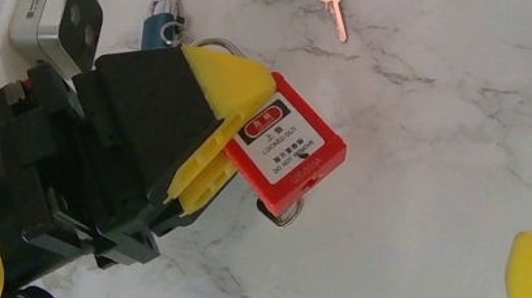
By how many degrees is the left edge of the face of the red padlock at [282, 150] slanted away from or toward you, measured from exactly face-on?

3 degrees away

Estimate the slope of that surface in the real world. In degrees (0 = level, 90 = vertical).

34 degrees

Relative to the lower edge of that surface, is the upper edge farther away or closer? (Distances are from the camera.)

farther away

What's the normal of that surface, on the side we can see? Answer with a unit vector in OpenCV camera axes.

x=-0.07, y=-0.31, z=-0.95

